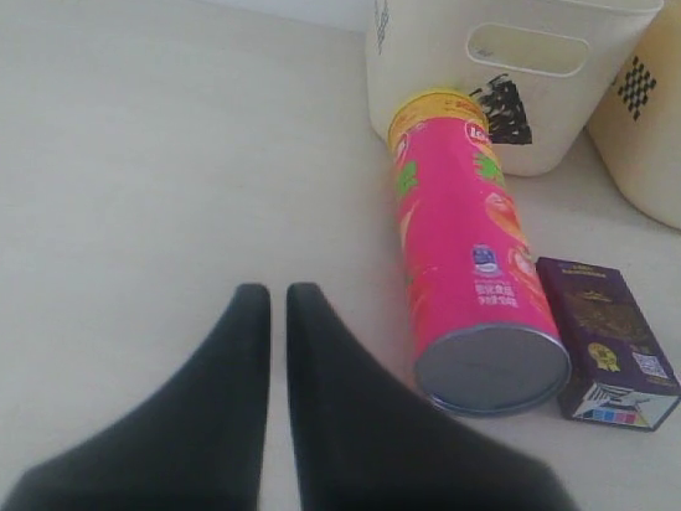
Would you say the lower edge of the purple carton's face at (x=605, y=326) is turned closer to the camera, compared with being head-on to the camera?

Yes

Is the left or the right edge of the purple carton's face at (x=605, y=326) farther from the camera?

Right

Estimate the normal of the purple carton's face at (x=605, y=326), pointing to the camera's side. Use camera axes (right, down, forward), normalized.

[0.20, -0.72, -0.66]

